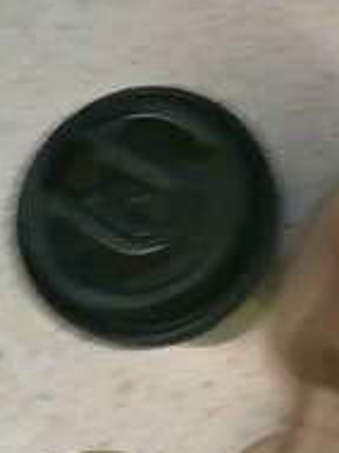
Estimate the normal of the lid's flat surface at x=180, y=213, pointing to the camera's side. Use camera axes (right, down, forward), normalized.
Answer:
x=-0.23, y=-0.27, z=-0.93
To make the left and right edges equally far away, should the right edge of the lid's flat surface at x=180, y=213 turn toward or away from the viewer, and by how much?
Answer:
Turn it away from the viewer by 13 degrees.
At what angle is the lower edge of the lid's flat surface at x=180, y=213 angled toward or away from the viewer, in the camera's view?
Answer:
Toward the viewer by 17 degrees.
